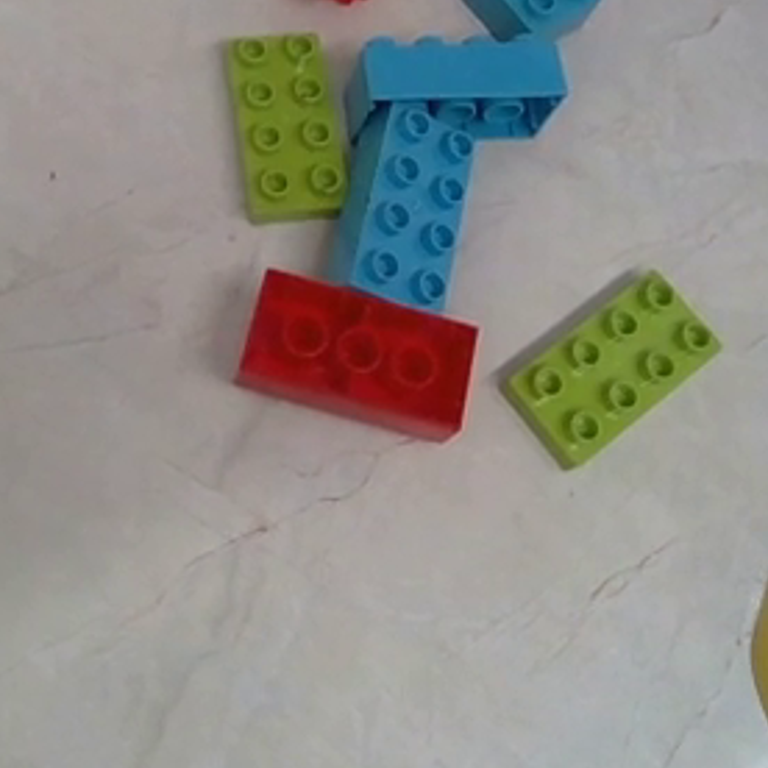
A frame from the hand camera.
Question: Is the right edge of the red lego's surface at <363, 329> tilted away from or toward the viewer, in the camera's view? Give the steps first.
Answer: Normal (right, down, forward): x=0.21, y=-0.18, z=-0.96
Result: Away.

